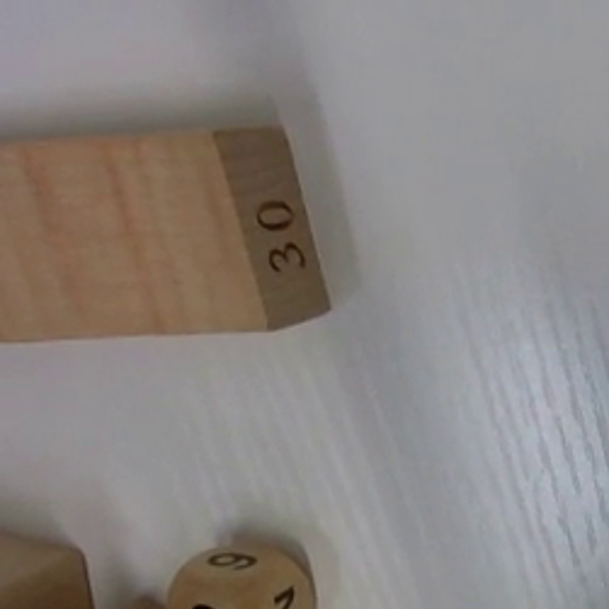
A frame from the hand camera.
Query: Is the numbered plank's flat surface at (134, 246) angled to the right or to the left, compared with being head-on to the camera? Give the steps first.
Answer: Normal (right, down, forward): (-0.56, 0.19, -0.81)
Result: To the left.
